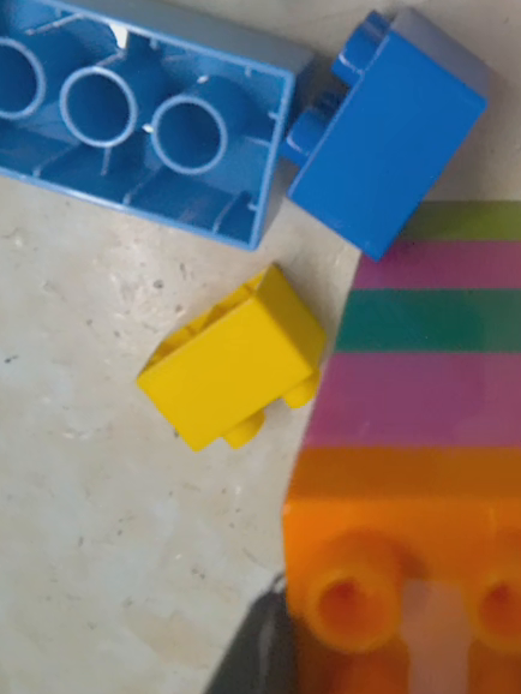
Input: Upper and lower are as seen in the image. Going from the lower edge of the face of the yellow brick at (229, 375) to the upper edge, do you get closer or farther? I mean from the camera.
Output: closer
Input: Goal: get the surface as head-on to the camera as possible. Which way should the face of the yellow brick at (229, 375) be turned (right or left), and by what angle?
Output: turn it 15° right
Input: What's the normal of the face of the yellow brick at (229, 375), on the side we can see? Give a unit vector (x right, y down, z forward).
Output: [-0.20, 0.46, -0.87]
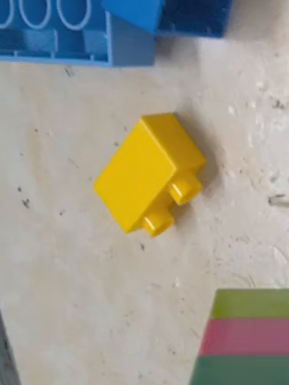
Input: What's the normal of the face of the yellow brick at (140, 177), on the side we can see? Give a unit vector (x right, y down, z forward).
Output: [-0.64, 0.18, -0.75]
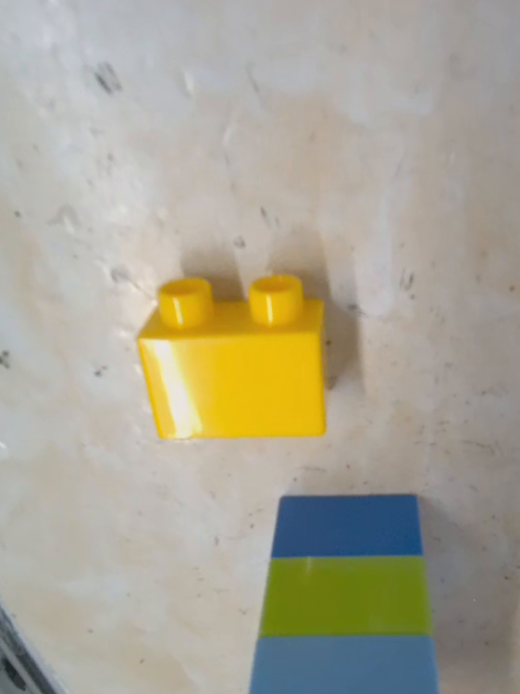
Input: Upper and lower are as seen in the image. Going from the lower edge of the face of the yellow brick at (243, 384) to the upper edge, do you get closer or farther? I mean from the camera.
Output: closer
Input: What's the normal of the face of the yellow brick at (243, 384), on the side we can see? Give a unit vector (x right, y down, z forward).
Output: [-0.16, 0.43, -0.89]
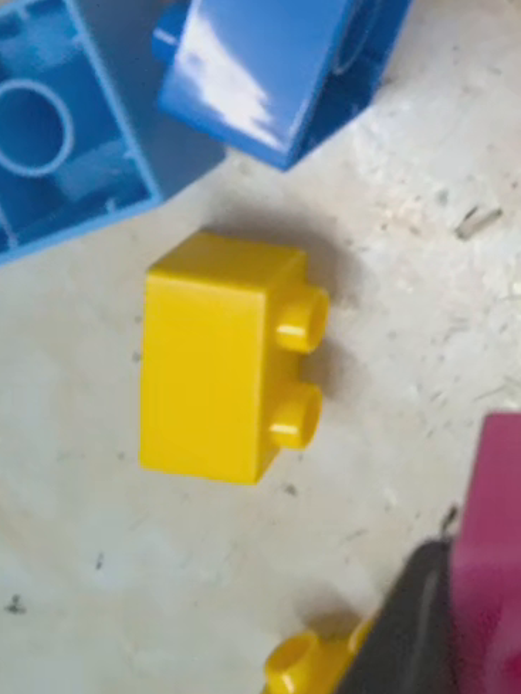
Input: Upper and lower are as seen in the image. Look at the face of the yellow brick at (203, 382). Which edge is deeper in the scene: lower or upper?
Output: the lower edge
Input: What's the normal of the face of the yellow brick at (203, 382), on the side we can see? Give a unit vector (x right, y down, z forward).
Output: [-0.41, 0.45, -0.79]
